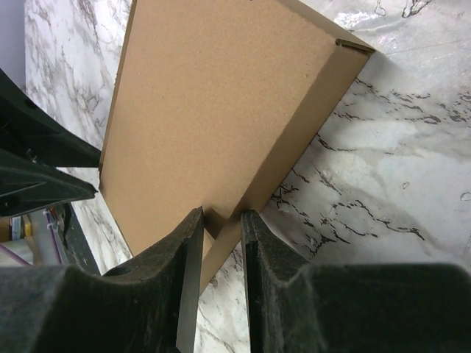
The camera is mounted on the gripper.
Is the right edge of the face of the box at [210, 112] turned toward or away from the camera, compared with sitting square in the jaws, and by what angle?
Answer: 46 degrees toward
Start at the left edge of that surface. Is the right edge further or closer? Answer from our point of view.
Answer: closer
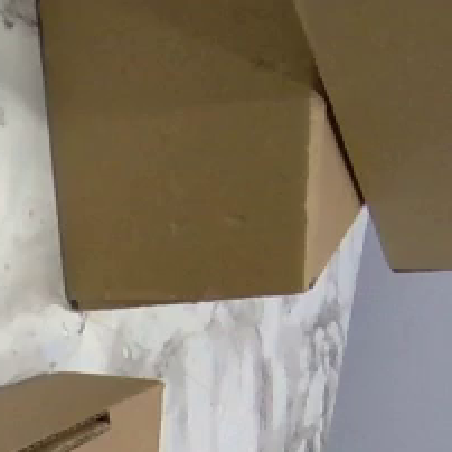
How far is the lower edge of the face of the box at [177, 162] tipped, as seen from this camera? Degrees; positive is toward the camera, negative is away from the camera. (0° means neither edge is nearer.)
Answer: -16
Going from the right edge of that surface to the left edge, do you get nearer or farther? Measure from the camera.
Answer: farther
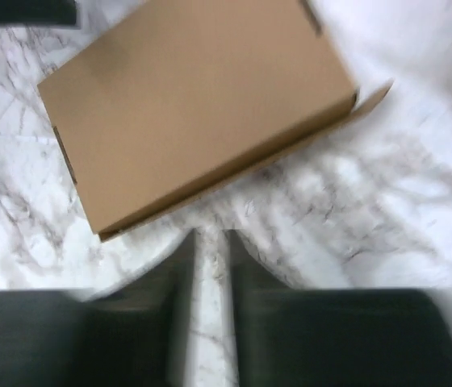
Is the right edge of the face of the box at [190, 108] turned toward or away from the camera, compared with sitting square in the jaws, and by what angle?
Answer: 20 degrees toward
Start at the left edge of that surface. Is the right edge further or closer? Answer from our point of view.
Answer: closer
